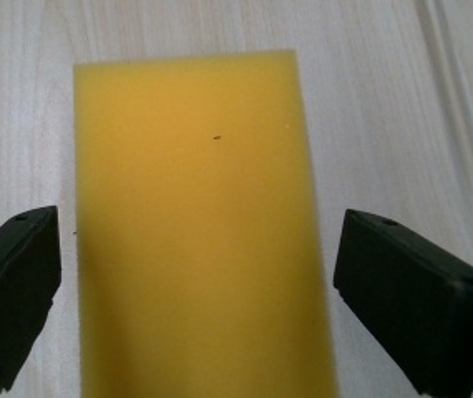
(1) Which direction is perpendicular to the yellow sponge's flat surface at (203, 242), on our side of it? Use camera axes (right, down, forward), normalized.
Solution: (0.16, -0.14, -0.98)
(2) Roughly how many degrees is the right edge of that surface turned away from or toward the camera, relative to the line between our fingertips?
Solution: 3 deg toward the camera
